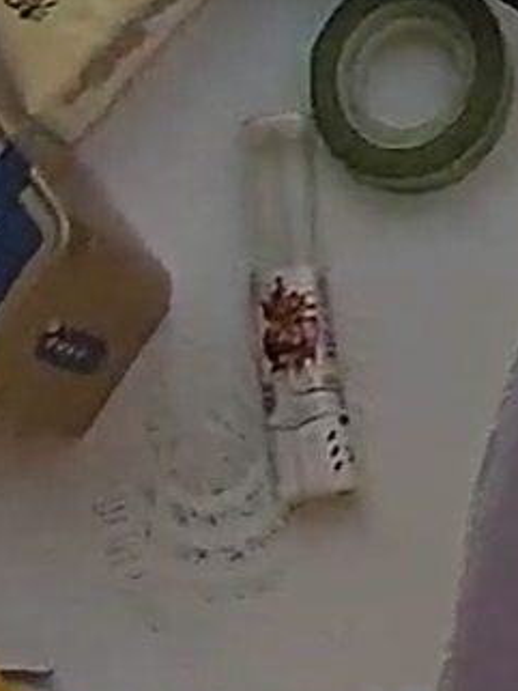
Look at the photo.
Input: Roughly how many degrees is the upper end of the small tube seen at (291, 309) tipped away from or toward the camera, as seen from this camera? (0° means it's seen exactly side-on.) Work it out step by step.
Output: Ends: upper (271, 113); lower (325, 503)
Axis, lower to upper (right, down, forward): [-0.12, -0.95, 0.28]
Result: away from the camera by 18°
